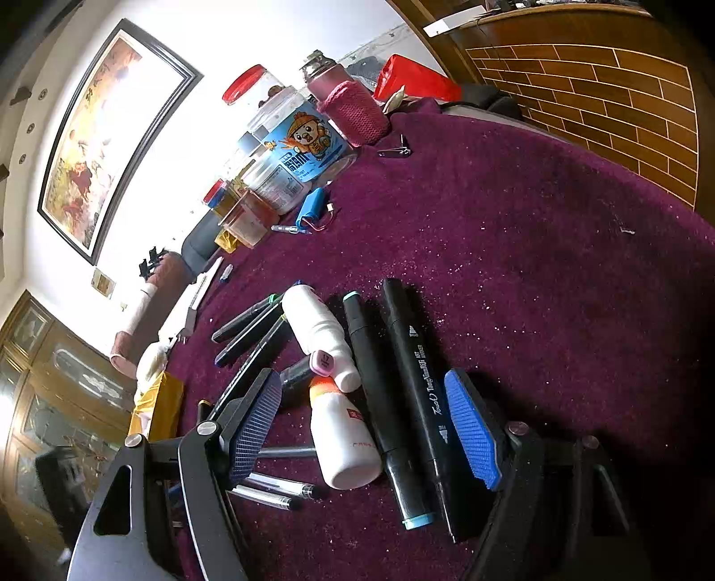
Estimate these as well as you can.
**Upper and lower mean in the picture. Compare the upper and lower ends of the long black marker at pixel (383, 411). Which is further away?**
Upper.

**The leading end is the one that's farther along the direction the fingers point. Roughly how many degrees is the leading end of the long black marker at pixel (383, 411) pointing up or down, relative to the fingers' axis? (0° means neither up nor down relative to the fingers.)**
28 degrees up.

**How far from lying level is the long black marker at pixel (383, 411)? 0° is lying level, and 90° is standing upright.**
2 degrees.

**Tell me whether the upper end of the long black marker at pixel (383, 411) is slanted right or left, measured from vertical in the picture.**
Left.

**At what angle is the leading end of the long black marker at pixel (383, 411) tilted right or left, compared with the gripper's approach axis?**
14 degrees left.

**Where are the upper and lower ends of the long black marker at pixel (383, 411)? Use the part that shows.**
(347, 293) and (419, 526)

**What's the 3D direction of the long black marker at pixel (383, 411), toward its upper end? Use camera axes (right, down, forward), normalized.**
(-0.22, -0.63, 0.75)

